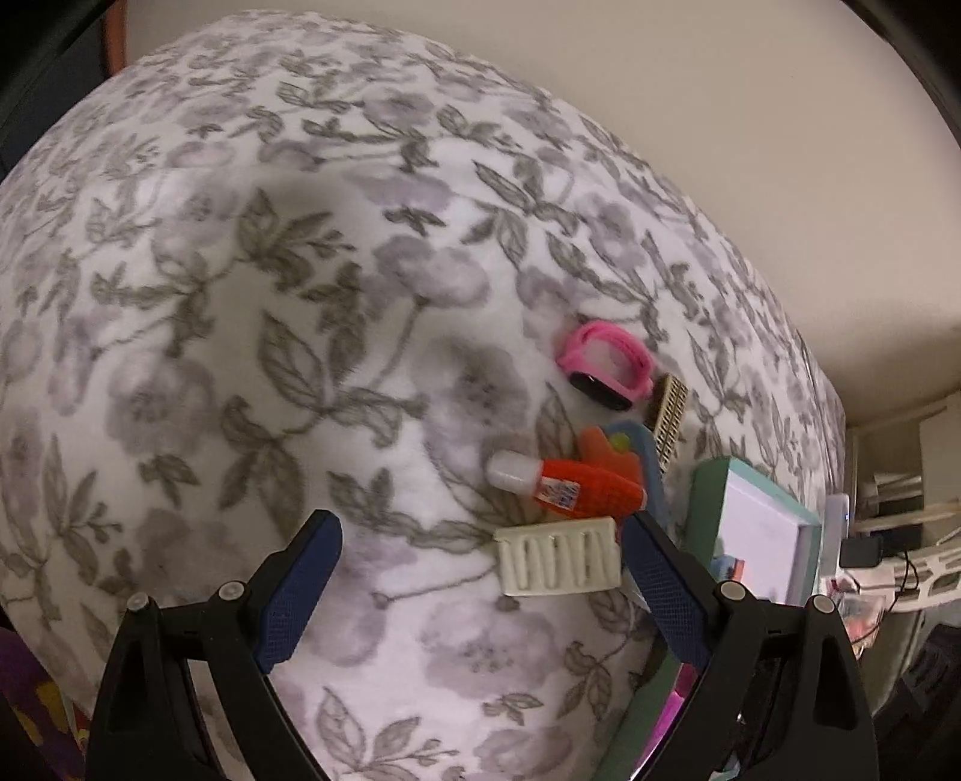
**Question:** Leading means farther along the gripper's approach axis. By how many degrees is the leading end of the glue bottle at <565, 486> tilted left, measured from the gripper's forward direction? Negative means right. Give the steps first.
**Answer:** Ends: left <487, 465>; right <644, 505>
Axis, right to left (right, down, forward): [-0.95, -0.23, 0.22]
Fingers: [-0.02, -0.21, 0.98]
Result: 74

